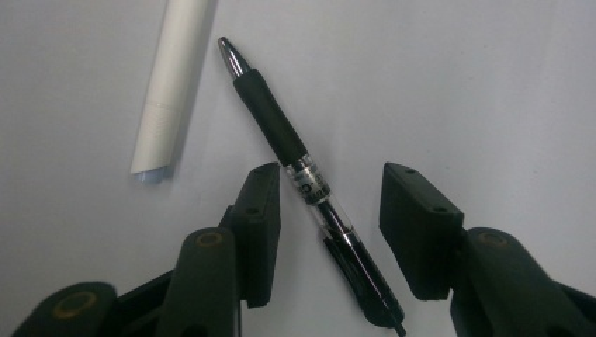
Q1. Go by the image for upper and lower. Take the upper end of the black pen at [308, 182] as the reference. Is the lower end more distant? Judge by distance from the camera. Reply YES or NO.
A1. YES

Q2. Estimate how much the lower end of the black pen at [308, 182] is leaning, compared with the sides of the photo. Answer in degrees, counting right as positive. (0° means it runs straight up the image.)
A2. 31

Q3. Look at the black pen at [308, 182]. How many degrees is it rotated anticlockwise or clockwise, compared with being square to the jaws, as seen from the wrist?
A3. 31 degrees anticlockwise

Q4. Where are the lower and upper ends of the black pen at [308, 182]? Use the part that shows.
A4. [401, 336] and [221, 37]

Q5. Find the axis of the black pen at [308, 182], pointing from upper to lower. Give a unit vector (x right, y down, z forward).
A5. (0.51, 0.84, 0.17)

